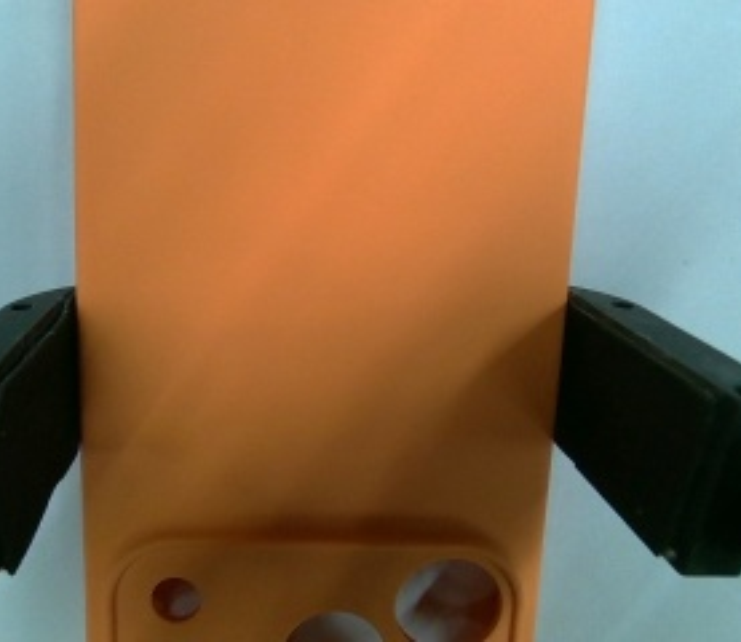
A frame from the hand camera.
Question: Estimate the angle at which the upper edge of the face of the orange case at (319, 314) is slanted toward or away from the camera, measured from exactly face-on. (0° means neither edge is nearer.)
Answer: 7° toward the camera

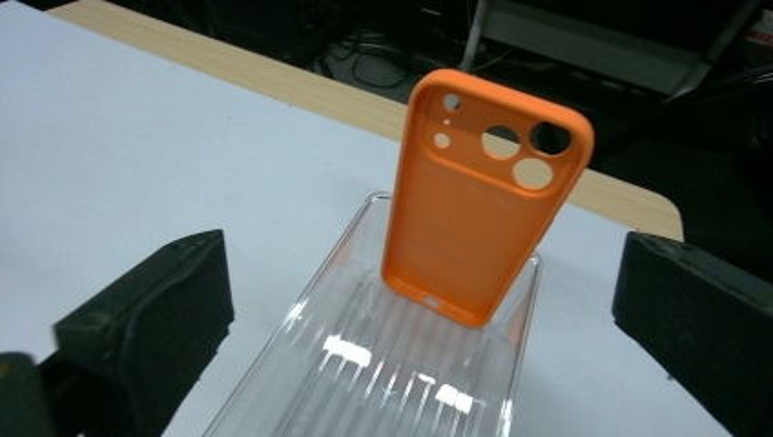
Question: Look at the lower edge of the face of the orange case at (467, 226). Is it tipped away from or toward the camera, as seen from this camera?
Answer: away from the camera

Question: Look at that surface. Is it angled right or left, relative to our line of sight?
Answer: left

